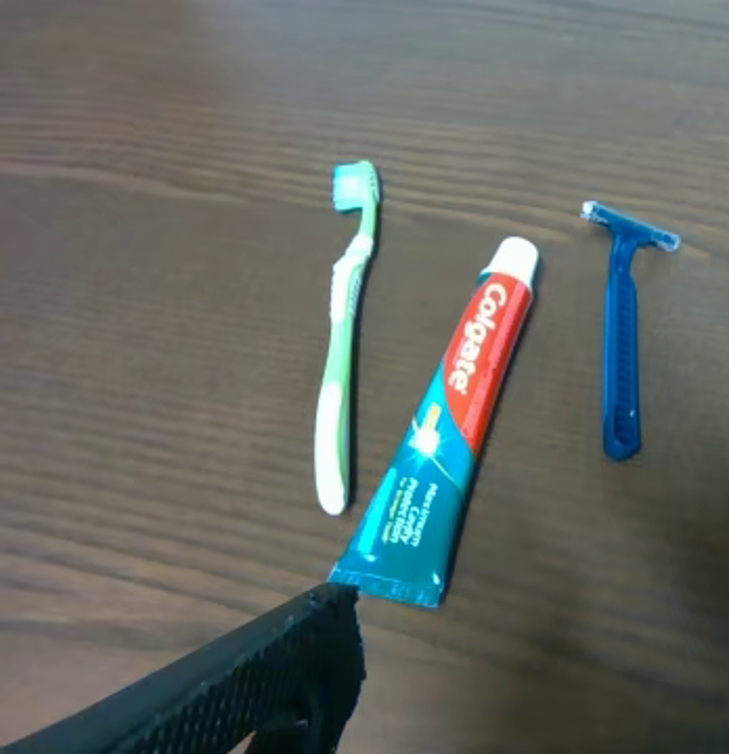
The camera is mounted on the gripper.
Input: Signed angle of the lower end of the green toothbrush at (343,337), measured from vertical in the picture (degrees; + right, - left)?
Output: -8
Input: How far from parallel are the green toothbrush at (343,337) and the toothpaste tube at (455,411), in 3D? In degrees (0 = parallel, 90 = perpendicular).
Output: 21°
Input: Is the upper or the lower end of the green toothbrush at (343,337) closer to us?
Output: Lower
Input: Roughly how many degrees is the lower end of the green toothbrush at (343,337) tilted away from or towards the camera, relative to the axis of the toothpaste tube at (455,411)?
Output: Towards by 14°
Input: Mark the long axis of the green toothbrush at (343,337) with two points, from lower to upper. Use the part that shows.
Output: (320,514) and (367,161)
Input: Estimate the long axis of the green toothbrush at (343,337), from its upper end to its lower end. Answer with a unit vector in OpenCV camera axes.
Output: [-0.08, 0.79, -0.61]
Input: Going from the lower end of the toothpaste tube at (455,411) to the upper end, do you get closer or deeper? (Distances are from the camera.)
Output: Deeper
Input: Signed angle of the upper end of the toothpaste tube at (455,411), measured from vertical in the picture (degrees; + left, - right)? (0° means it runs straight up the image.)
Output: -22
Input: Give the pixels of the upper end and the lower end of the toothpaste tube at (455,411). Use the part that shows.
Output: (525,240) and (380,597)
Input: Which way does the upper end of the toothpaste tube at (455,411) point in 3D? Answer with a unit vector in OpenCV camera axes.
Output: [0.38, -0.83, 0.41]
